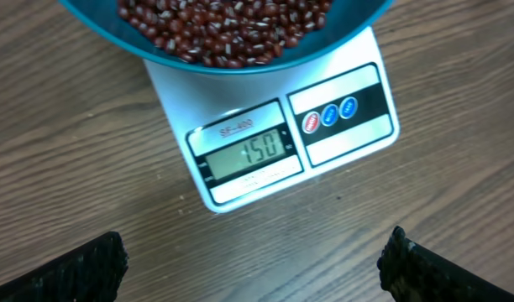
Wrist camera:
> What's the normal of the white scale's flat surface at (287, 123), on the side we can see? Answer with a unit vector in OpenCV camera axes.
(0.12, 0.14, -0.98)
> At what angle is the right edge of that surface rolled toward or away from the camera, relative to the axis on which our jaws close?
7 deg away from the camera
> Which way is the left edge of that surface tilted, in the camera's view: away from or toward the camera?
toward the camera
